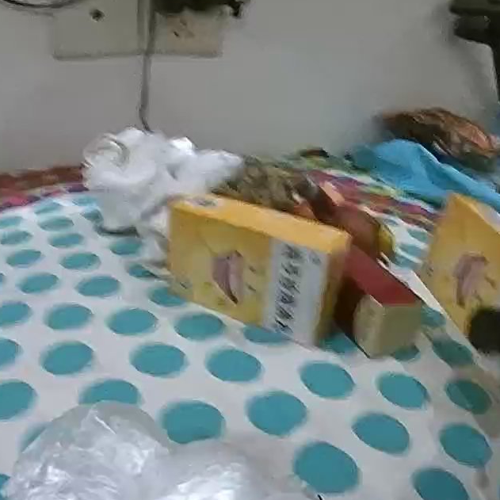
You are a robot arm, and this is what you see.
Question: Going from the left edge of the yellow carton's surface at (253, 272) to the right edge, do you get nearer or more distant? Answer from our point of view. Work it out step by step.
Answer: Normal (right, down, forward): x=-0.49, y=0.28, z=-0.83
Result: Nearer

